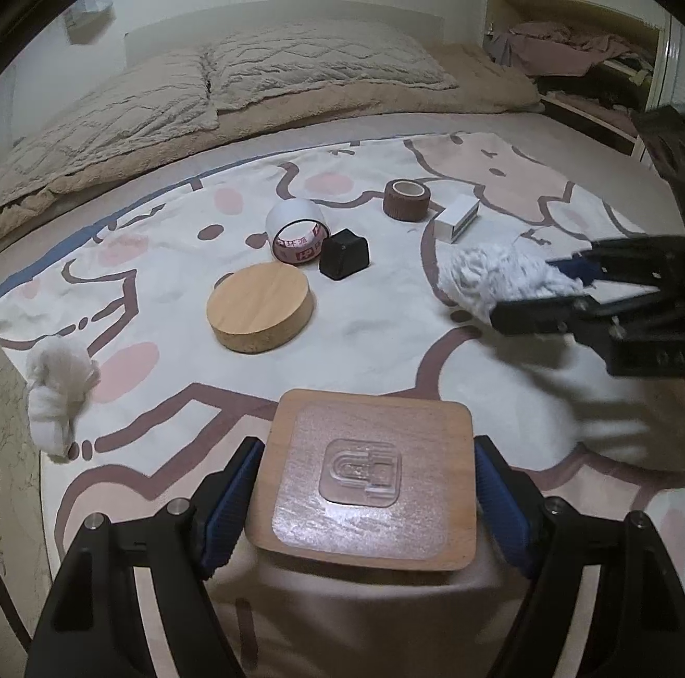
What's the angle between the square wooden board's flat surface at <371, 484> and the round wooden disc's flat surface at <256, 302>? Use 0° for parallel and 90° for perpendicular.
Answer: 3 degrees
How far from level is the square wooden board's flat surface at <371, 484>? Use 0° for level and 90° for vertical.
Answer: 3 degrees
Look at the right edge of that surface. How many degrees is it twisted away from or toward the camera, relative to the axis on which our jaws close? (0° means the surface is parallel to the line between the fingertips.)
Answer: 1 degree toward
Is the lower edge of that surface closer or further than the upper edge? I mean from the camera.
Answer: closer
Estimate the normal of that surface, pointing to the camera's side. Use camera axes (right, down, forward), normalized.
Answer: [-0.06, -0.68, -0.73]
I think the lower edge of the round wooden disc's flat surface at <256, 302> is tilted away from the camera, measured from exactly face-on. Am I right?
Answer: nope
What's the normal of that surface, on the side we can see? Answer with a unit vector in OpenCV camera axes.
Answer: [-0.07, -0.64, -0.76]
